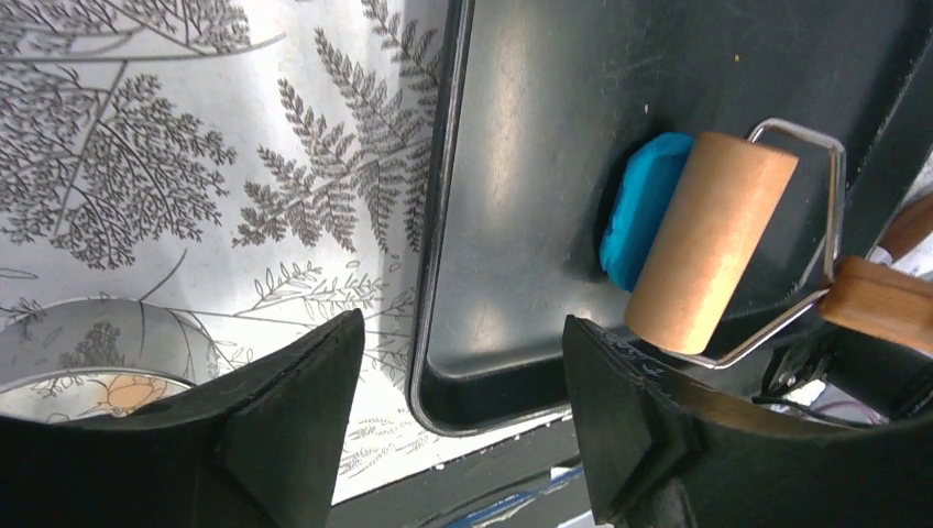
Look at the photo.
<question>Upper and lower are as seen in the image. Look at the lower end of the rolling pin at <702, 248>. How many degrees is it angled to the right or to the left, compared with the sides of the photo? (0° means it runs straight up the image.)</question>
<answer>left by 24 deg</answer>
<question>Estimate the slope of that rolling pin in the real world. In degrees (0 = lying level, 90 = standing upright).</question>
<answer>2 deg</answer>
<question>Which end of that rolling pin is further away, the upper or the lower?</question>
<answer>lower</answer>
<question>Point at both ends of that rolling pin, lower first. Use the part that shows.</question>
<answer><659, 347> and <749, 141></answer>
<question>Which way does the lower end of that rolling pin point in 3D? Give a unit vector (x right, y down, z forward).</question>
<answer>[-0.23, 0.91, 0.36]</answer>
